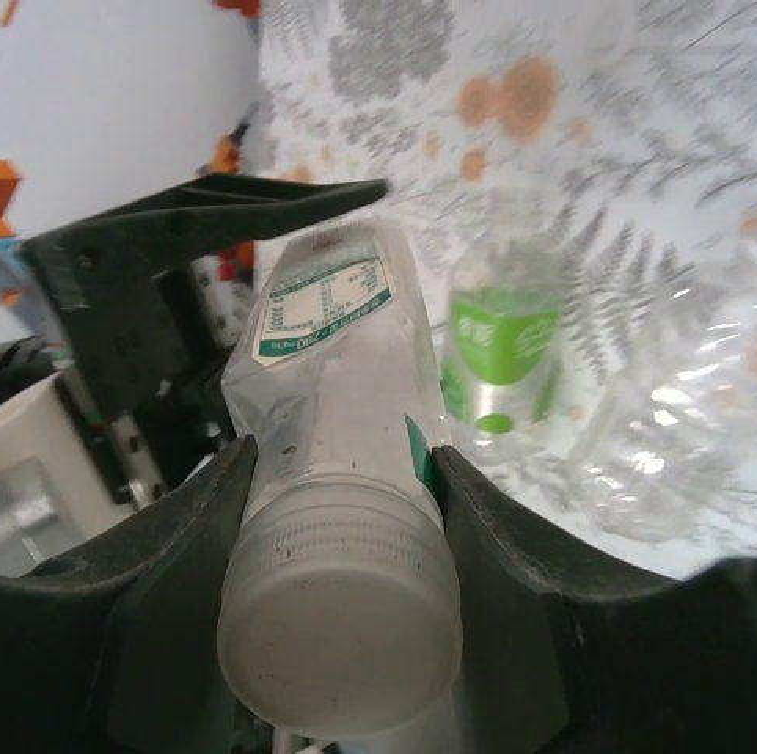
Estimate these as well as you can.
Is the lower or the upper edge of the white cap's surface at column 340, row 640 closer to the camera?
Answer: upper
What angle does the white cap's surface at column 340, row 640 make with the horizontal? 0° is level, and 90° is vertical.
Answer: 58 deg
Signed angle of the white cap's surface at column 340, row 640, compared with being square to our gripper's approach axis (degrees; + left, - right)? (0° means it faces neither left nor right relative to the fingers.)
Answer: -1
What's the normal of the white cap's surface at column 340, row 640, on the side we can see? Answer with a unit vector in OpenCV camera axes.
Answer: (0.05, 0.34, -0.94)
